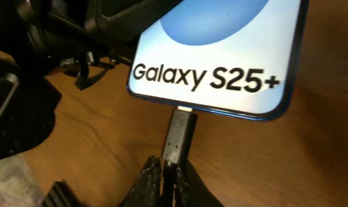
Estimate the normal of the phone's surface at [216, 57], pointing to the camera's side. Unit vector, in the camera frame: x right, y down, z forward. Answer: x=-0.45, y=-0.16, z=-0.88
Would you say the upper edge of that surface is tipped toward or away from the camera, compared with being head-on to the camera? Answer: Away.
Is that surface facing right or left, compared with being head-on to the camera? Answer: Left.
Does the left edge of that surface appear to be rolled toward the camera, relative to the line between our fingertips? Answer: No.
